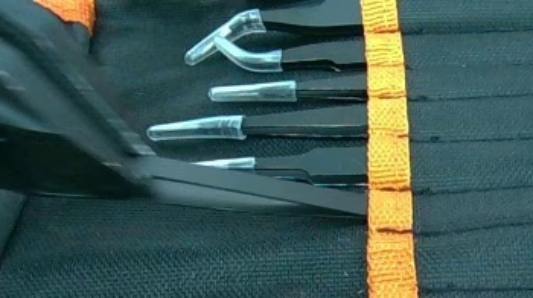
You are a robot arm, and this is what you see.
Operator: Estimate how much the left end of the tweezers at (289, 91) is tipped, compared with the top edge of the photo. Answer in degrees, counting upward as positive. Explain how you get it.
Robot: Ends: left (208, 95); right (366, 87)
Result: -3
